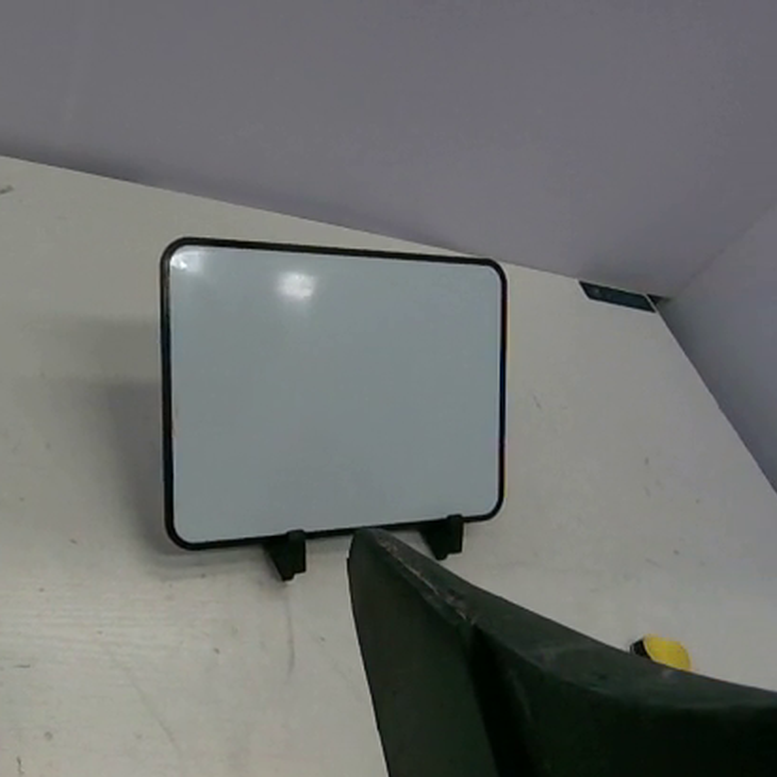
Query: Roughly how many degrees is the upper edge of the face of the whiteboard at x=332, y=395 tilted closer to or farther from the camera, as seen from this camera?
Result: 0 degrees.
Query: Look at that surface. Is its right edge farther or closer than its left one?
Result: Farther.
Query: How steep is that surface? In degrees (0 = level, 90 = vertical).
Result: 39 degrees.
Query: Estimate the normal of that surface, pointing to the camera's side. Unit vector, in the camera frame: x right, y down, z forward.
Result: [0.61, -0.01, -0.79]
